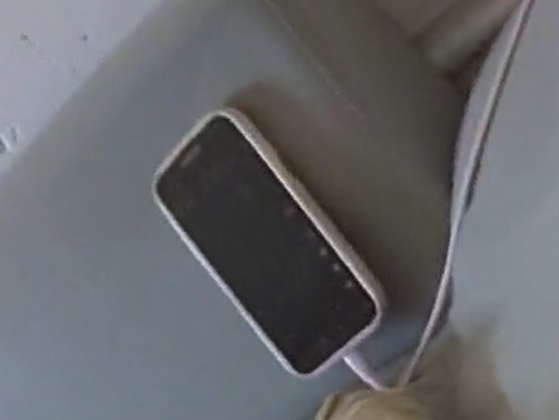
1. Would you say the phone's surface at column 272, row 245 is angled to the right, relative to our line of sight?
no
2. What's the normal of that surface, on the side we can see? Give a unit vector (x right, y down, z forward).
(-0.49, 0.20, -0.85)
